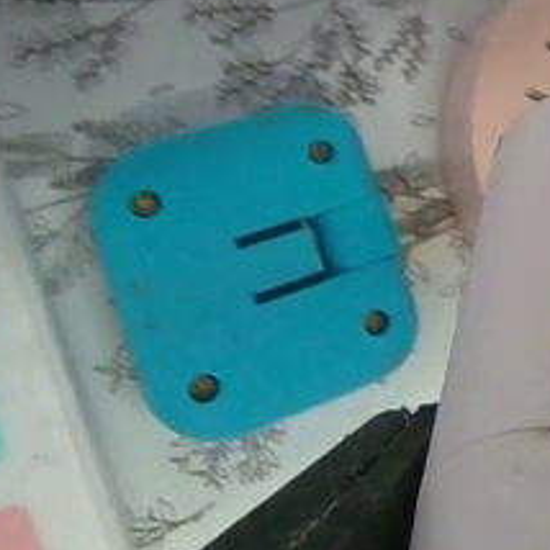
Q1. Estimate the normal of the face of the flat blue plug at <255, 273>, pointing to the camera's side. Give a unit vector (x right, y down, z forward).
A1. [0.12, -0.03, -0.99]

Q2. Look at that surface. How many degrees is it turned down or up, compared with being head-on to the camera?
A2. 2 deg up

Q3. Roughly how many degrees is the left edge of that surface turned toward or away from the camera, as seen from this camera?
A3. 6 deg toward

